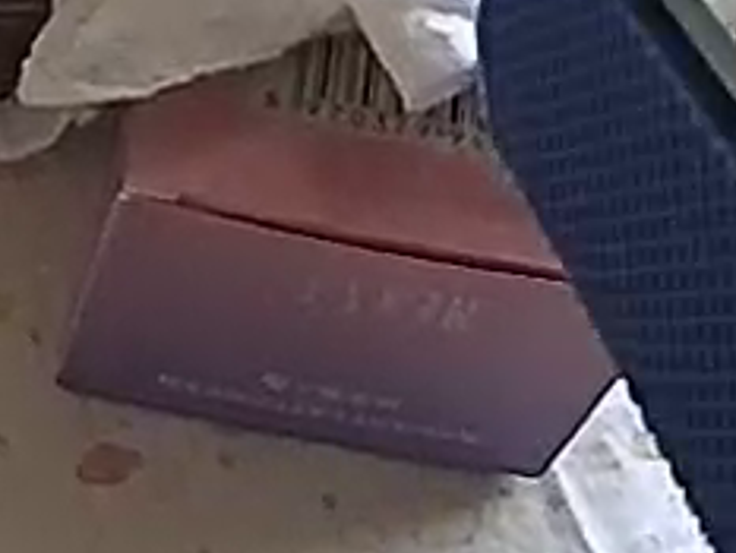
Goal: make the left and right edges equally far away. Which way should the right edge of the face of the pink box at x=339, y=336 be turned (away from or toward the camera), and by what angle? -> Turn it 7° away from the camera
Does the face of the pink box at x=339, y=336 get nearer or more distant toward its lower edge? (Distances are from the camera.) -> More distant
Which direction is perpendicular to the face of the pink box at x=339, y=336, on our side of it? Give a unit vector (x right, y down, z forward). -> (-0.05, 0.82, -0.57)
